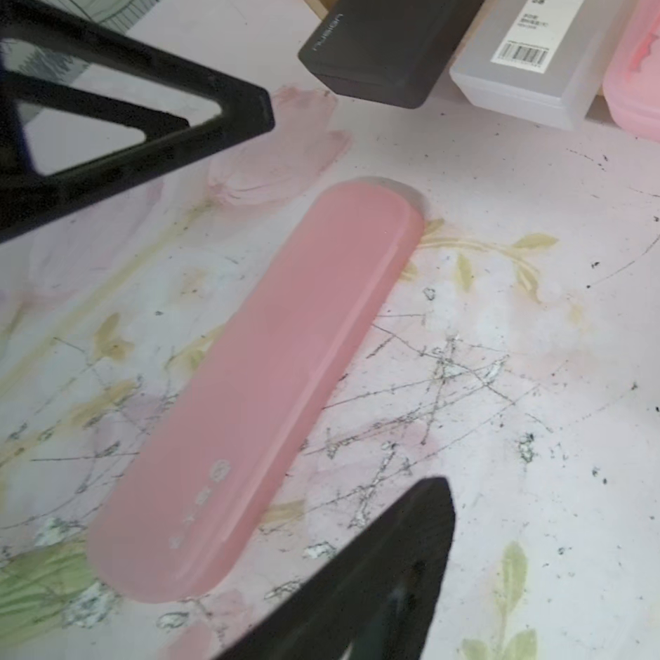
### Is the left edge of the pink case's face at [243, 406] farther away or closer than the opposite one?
Farther away.

